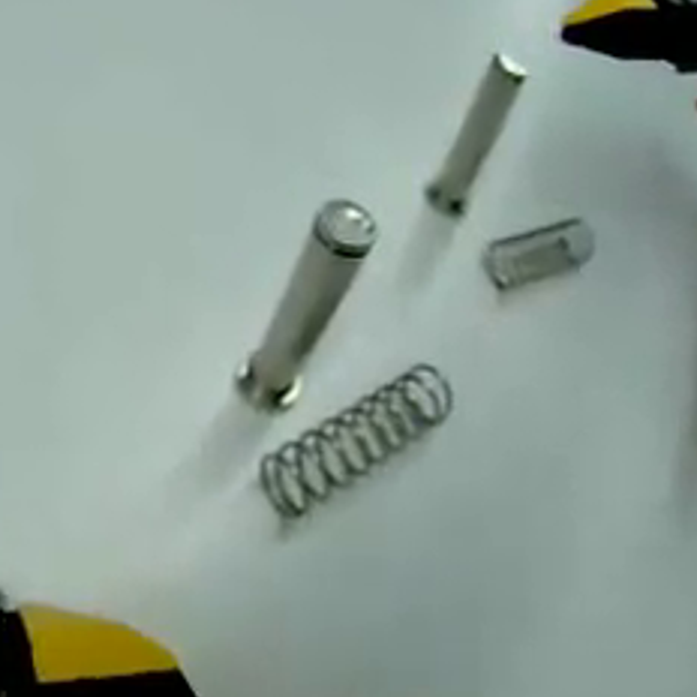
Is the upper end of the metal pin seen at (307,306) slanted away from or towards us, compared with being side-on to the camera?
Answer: Towards.
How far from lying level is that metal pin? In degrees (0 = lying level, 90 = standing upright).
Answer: 89°.
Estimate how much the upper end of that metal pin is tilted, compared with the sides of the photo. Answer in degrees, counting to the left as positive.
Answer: -27
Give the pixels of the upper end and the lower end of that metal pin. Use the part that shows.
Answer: (355,203) and (253,406)
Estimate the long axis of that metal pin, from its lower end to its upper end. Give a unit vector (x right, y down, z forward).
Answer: (0.36, -0.51, -0.78)
